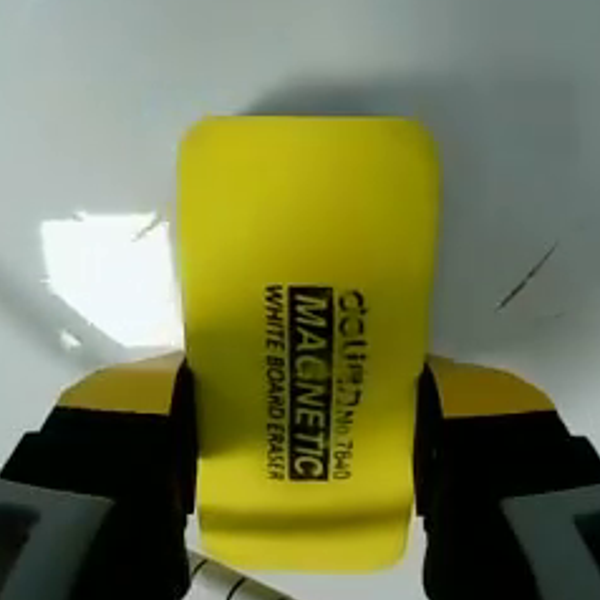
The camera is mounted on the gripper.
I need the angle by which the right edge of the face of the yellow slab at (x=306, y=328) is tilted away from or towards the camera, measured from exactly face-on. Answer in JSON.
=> {"direction": "towards", "degrees": 1}
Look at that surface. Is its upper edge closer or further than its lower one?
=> closer
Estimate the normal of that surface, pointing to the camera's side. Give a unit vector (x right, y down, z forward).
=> (-0.02, 0.28, -0.96)
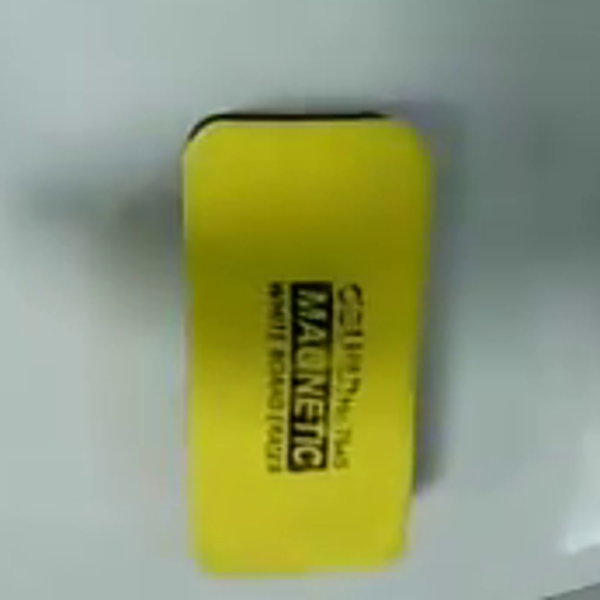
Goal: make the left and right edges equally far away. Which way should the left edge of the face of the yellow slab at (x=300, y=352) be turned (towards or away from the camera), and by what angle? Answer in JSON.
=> {"turn": "away", "degrees": 5}
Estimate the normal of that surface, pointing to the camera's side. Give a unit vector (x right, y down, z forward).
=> (0.08, 0.30, -0.95)
